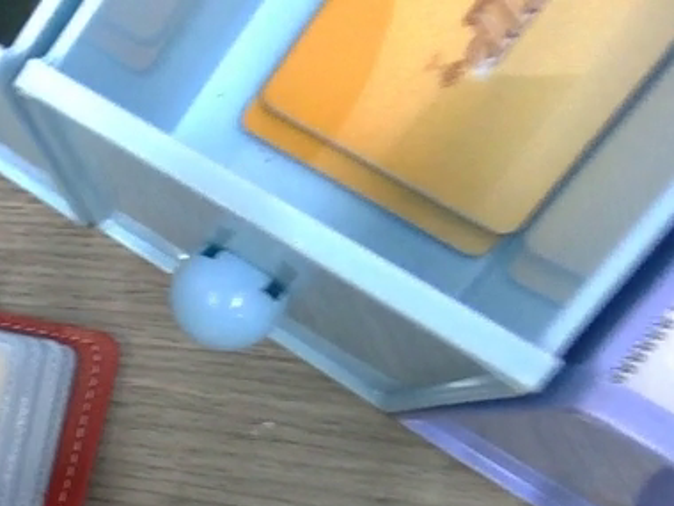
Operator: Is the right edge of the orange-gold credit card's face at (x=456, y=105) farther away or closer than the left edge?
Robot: Farther away.
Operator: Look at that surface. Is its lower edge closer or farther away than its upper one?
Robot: Closer.
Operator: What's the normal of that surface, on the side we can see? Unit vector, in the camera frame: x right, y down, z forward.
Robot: [0.14, -0.21, -0.97]
